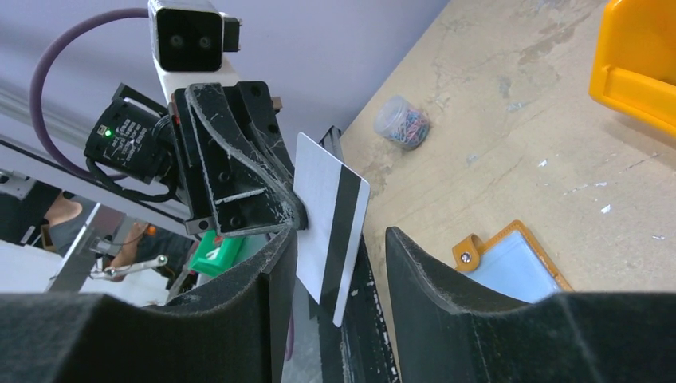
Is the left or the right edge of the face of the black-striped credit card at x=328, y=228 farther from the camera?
left
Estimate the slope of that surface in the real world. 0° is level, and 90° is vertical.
40 degrees
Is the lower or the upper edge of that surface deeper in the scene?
lower
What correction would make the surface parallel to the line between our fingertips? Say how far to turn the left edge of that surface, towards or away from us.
turn it 52 degrees towards us
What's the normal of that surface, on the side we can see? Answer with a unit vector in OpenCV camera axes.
x=-0.80, y=0.22, z=-0.56
